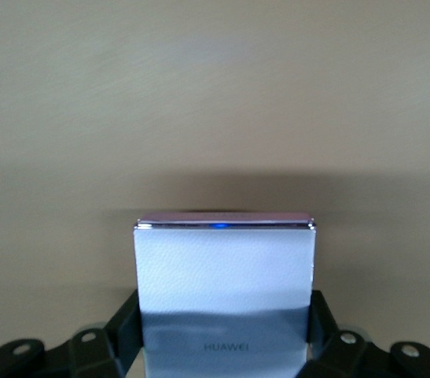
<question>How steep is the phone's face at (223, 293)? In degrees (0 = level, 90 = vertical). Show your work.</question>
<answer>Normal (right, down, forward): [-0.07, 0.20, -0.98]
Up: [-0.03, 0.15, -0.99]
Result: 4°.</answer>
